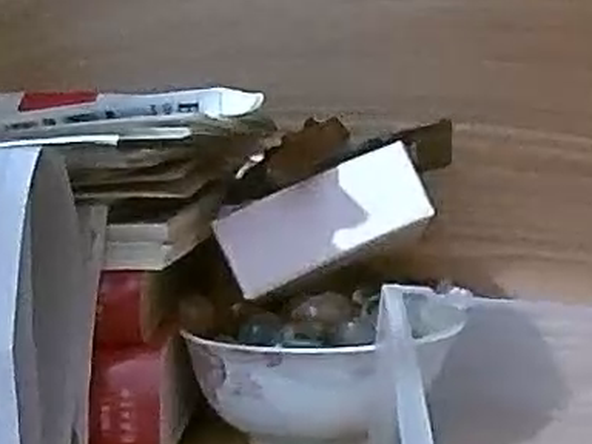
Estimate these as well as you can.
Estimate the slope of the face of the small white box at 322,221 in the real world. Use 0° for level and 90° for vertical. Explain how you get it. Normal (right, down, forward): [-0.02, -0.17, -0.98]
Up: [0.04, -0.99, -0.11]
Result: 74°
